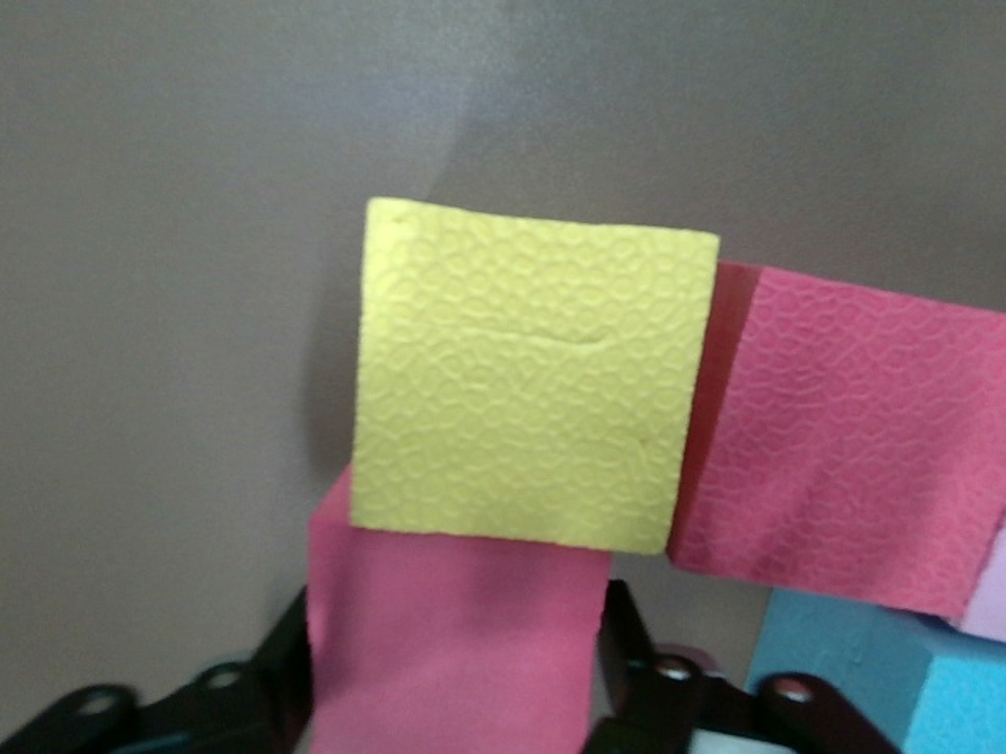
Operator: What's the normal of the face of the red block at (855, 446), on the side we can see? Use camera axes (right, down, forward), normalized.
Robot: x=-0.01, y=0.21, z=-0.98
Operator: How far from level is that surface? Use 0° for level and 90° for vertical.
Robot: 0°
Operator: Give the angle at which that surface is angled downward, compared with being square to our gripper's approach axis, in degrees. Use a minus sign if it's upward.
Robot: 6
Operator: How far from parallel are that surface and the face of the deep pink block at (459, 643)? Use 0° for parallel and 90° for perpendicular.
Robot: 2°
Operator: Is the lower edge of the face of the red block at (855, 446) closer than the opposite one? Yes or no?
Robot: no
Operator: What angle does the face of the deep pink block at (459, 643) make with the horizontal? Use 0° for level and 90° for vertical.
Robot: 2°
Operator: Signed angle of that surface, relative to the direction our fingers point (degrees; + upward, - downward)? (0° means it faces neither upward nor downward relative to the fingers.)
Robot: -7
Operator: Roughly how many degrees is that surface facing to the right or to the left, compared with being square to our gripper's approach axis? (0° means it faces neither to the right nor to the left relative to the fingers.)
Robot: 0°
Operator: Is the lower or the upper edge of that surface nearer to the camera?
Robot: upper
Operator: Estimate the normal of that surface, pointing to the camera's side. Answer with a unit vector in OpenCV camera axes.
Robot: x=0.00, y=0.24, z=-0.97
